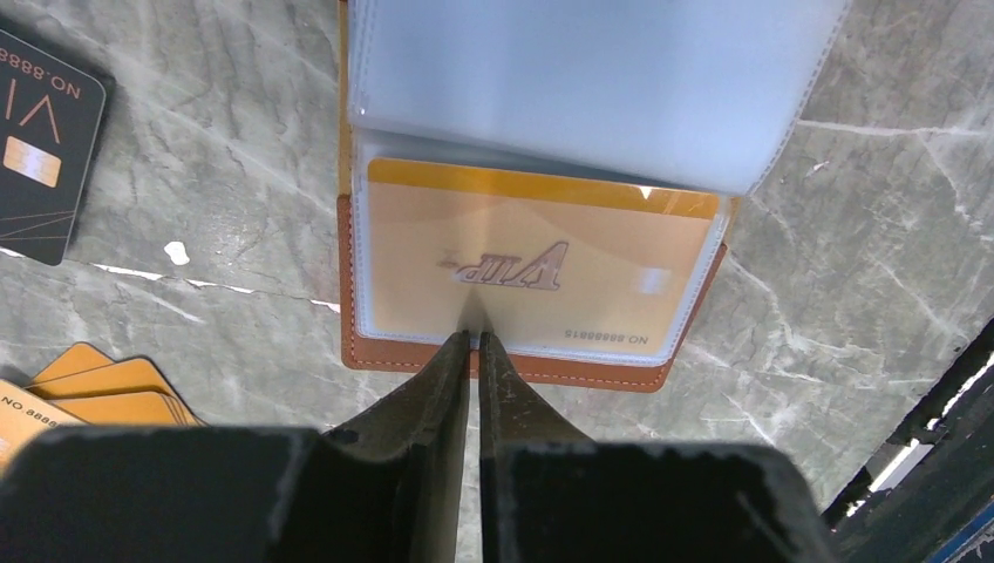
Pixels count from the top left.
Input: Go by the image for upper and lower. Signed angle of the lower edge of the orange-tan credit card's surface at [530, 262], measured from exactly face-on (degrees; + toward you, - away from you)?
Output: -33
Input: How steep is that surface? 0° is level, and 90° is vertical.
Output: 6 degrees
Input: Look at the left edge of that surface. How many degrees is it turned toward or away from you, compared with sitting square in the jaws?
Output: Toward me by 1 degree
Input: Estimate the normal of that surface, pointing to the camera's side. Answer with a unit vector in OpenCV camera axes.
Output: (0.02, 0.57, -0.82)
